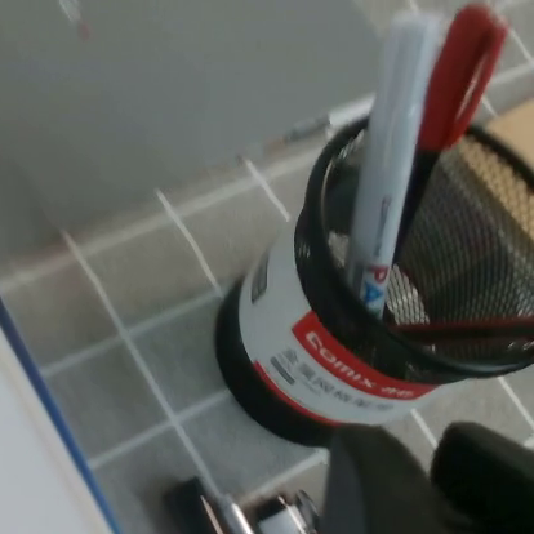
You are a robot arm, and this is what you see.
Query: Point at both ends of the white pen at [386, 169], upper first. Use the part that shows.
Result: [414, 13] and [359, 312]
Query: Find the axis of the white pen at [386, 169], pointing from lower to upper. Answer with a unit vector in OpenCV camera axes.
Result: (0.07, -0.85, -0.53)
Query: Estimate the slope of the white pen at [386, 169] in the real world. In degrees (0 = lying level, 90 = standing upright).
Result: 56 deg.
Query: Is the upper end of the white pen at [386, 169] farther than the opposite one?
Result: Nope.
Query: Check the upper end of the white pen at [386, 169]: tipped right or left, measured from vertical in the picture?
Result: Right.
